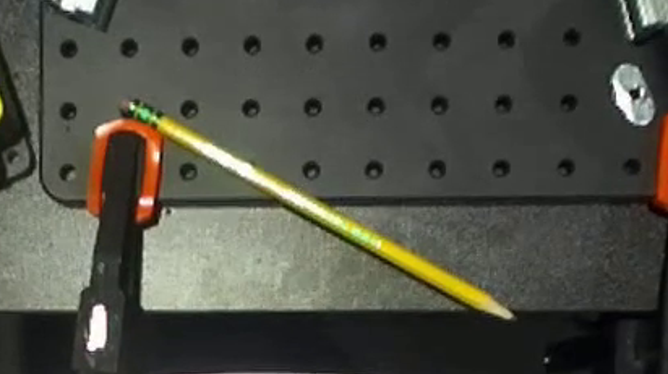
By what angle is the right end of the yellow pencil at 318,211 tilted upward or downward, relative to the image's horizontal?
29 degrees down
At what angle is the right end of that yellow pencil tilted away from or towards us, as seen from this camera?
3 degrees towards
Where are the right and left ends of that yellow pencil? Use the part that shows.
511,320 and 125,103
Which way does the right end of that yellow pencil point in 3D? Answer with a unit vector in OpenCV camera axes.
[0.87, 0.49, -0.06]
